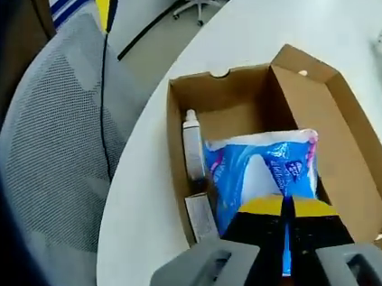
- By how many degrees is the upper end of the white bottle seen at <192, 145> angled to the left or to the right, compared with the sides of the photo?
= Left by 6°
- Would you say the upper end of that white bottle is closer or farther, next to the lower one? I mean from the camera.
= Farther
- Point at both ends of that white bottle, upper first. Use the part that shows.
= <190, 109> and <197, 180>
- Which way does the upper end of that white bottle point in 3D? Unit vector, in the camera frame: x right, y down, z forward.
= (-0.07, -0.91, 0.40)
